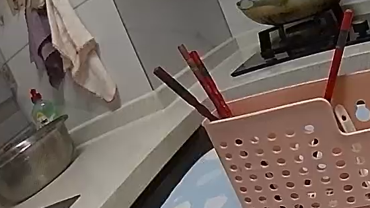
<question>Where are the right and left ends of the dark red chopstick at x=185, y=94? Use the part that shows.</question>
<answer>x=215, y=121 and x=155, y=68</answer>
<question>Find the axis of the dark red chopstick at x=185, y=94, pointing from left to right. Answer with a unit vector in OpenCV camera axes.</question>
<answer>(0.72, 0.64, 0.27)</answer>
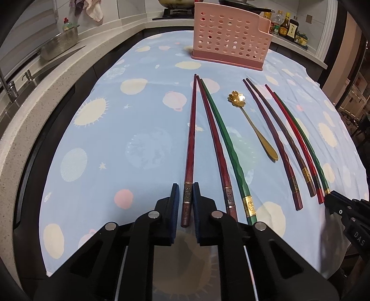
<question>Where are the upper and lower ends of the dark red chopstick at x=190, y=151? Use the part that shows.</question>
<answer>x=195, y=74 and x=185, y=227</answer>
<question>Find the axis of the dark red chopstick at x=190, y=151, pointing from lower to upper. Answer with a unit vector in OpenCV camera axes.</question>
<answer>(0.08, -0.84, 0.53)</answer>
